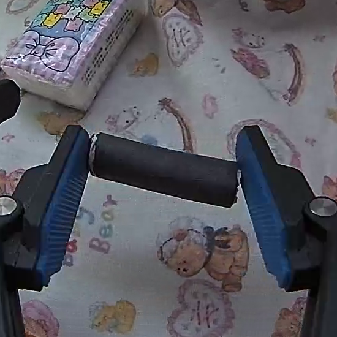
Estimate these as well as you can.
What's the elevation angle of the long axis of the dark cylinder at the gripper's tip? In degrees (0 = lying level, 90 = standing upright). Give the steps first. Ends: right x=239, y=189; left x=88, y=151
Axis, left to right (right, down, forward): [0.96, 0.25, -0.09]
Up: [-0.14, -0.39, -0.91]
Result: 8°
